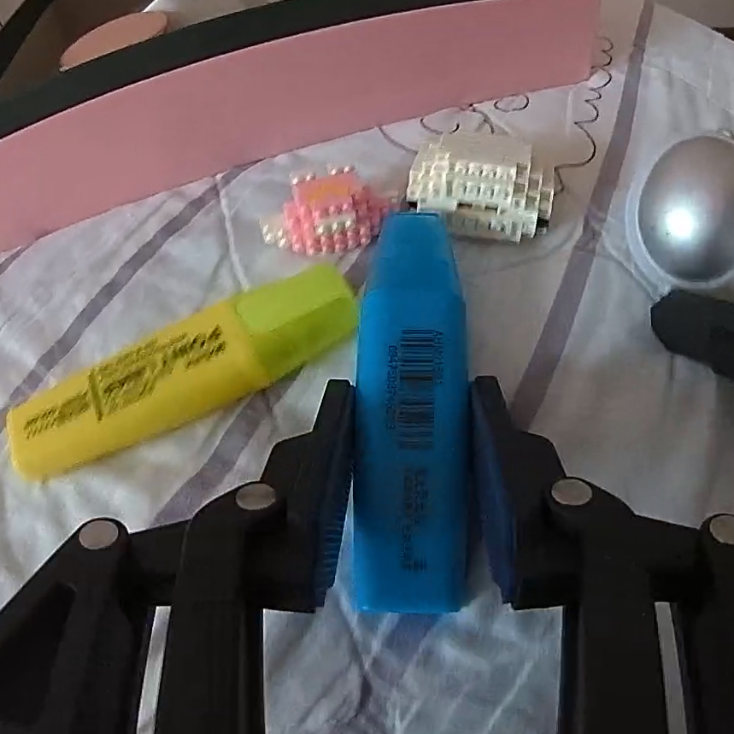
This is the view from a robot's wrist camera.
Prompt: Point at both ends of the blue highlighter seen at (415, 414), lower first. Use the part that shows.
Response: (412, 615) and (416, 211)

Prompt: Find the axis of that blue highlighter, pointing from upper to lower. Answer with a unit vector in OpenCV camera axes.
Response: (-0.05, 0.94, -0.34)

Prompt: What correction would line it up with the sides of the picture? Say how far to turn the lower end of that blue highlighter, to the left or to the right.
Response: Turn it right by 1 degree.

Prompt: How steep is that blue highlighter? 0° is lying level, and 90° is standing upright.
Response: 10 degrees.

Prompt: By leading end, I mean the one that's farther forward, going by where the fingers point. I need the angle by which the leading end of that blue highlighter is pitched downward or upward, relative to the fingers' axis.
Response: Up by 43 degrees.

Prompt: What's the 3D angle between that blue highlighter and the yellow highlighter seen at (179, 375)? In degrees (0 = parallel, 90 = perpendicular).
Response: 59 degrees.

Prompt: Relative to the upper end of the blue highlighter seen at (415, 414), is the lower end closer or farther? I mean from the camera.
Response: Closer.

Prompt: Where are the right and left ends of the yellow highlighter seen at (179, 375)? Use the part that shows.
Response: (355, 291) and (7, 455)

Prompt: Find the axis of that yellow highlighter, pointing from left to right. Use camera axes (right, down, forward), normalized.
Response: (0.88, -0.45, 0.15)

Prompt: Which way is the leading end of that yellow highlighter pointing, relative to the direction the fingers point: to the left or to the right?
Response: Right.

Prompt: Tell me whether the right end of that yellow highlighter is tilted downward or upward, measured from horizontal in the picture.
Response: Up.

